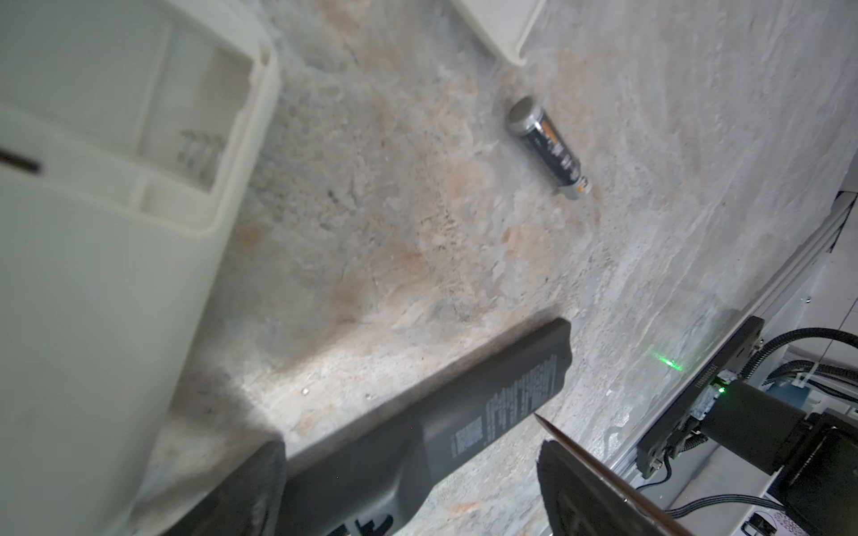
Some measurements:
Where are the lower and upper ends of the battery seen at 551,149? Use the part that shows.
583,196 and 518,100
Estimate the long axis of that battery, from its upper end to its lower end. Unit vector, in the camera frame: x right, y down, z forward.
[0.69, 0.39, 0.61]
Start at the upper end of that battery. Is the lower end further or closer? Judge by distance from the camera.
Further
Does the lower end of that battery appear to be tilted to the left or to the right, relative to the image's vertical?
Right
